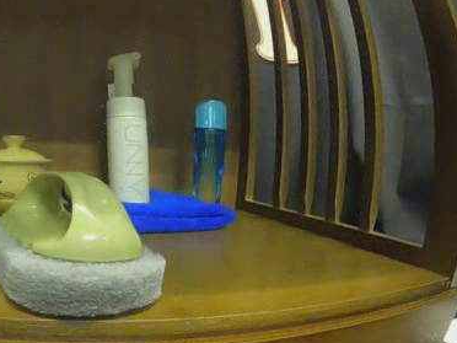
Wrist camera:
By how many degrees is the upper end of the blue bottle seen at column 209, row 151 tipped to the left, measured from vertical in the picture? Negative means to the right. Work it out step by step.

Ends: upper column 211, row 99; lower column 205, row 202
Result: -3

